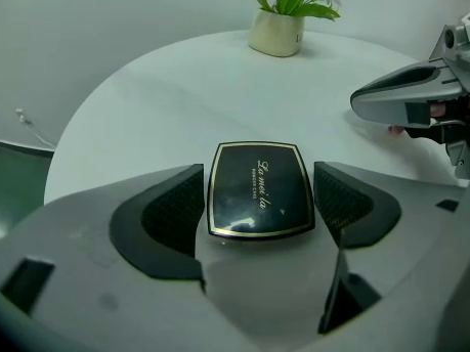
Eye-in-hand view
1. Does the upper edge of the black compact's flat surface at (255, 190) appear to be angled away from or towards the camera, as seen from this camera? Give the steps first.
Normal (right, down, forward): x=-0.03, y=-0.23, z=-0.97
Result: Away from the camera.
